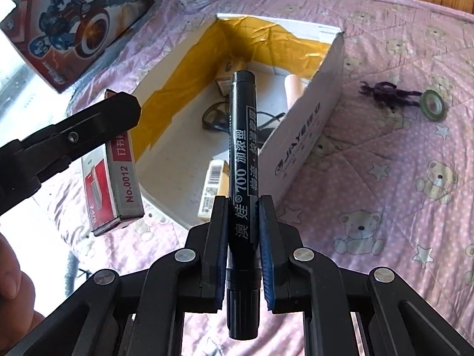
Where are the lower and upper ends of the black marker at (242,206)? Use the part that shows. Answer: (241,340) and (243,70)
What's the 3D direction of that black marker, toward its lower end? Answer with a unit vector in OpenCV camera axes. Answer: x=-0.01, y=0.96, z=-0.27
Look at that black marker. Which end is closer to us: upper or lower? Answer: lower
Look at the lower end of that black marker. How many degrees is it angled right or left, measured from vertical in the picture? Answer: 0°
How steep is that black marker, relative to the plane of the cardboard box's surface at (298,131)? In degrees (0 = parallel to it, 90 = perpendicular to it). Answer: 31°
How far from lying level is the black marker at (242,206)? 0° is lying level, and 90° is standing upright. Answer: 12°
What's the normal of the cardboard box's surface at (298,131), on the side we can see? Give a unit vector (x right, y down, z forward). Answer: x=0.78, y=0.41, z=-0.47
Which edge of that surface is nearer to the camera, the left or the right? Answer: left
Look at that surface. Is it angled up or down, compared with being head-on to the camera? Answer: down
